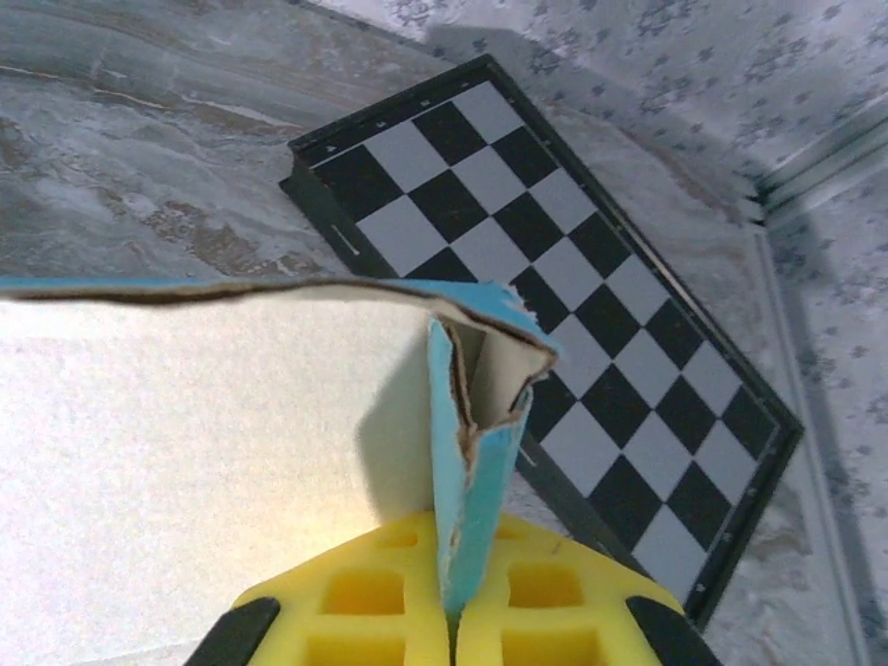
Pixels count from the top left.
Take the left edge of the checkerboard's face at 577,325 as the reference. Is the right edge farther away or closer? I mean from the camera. farther away
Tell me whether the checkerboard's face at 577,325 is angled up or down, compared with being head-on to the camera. up
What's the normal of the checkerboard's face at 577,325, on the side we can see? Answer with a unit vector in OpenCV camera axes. x=0.38, y=-0.34, z=-0.86
